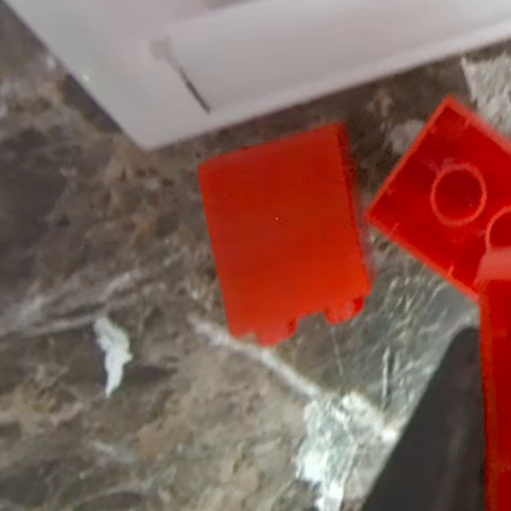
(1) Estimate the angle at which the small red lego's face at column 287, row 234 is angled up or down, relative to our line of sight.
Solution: down by 13°
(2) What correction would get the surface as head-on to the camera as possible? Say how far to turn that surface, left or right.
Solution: turn it right by 13°
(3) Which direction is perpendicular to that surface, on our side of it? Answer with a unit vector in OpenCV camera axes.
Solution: (-0.25, 0.23, -0.94)
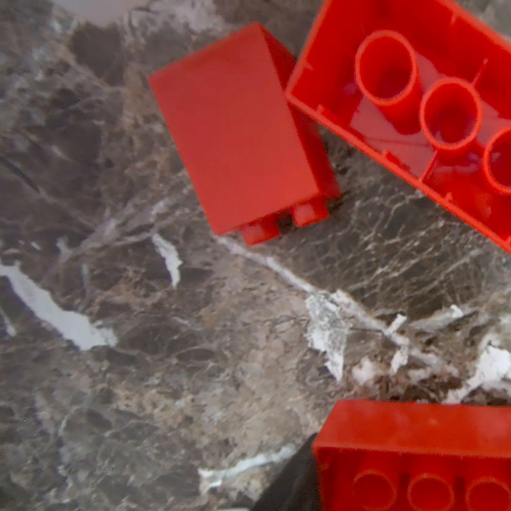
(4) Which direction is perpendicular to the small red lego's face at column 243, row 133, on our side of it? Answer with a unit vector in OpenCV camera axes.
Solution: (-0.55, 0.16, -0.82)
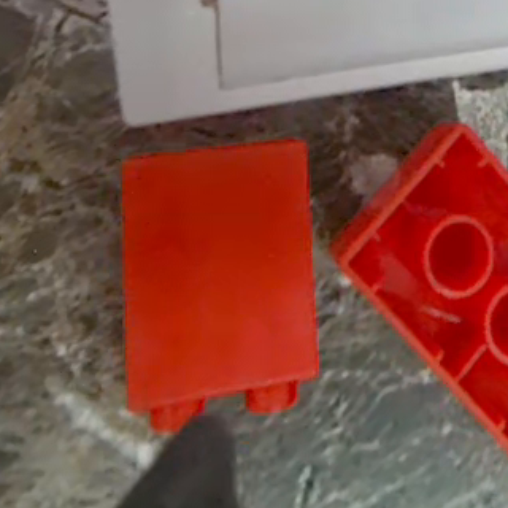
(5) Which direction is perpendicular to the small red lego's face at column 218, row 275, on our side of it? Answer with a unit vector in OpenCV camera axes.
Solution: (0.08, 0.12, -0.99)
